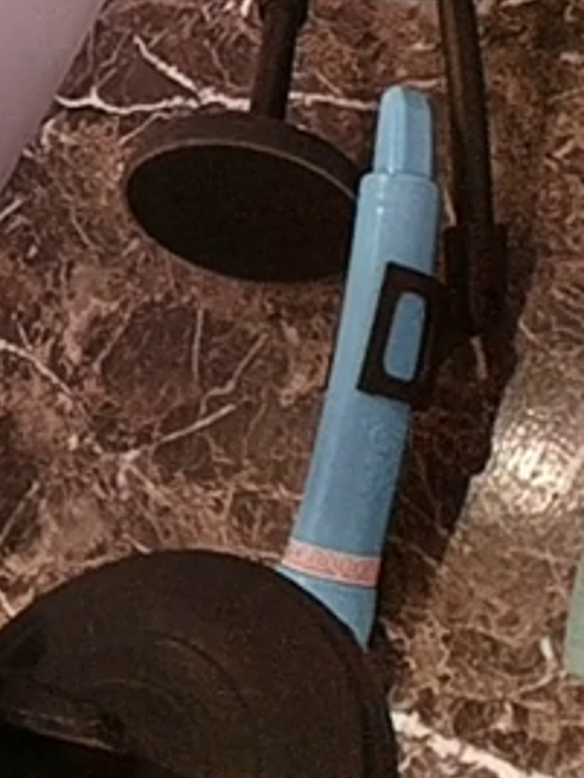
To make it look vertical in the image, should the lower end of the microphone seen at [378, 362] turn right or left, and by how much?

turn it right by 9 degrees

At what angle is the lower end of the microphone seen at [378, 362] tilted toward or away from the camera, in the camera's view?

toward by 7 degrees

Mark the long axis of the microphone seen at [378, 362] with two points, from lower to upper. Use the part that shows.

[316, 631] and [406, 88]

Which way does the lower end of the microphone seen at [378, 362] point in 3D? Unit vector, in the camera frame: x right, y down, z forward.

x=-0.18, y=0.98, z=-0.08

